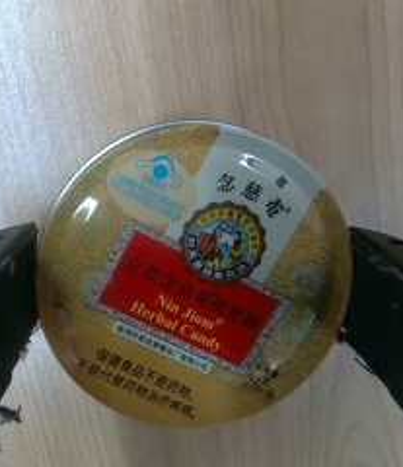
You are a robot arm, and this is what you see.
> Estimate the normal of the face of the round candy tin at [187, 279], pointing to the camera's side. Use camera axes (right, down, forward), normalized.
x=0.13, y=0.21, z=-0.97
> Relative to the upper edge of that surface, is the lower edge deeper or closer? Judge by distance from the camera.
Deeper
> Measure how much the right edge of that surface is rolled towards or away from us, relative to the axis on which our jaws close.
0 degrees
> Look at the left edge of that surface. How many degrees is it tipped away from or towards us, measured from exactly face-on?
Towards us by 6 degrees
